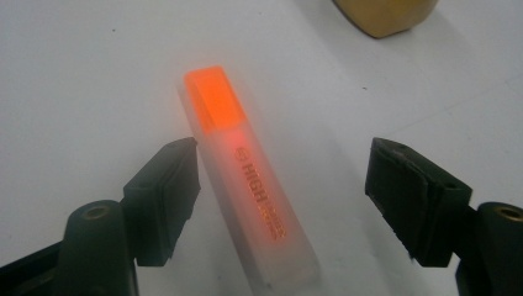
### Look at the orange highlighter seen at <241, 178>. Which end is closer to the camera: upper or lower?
Lower.

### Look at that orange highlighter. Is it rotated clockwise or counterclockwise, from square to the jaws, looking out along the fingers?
Counterclockwise.

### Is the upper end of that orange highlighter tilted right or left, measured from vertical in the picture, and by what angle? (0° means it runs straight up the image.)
22° left.

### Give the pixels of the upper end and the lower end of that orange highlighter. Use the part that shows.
<198, 69> and <288, 294>

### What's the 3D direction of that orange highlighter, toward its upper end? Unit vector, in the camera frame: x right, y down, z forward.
x=-0.38, y=-0.87, z=0.32

